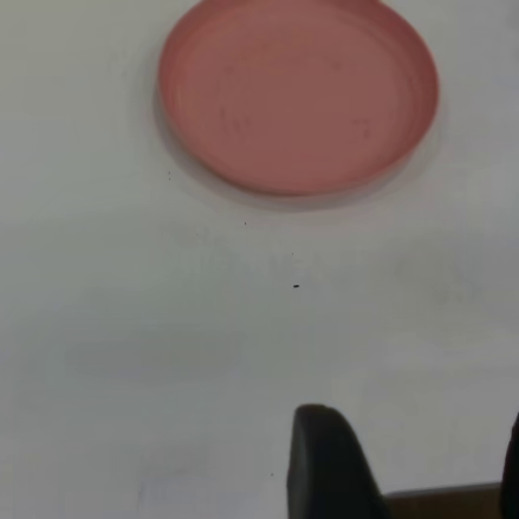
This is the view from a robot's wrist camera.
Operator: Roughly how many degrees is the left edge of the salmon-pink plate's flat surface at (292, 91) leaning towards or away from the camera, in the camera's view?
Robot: 10° towards the camera
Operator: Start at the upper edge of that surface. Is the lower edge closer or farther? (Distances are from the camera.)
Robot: closer
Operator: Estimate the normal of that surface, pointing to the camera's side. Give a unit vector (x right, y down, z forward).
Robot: (0.11, -0.47, -0.88)
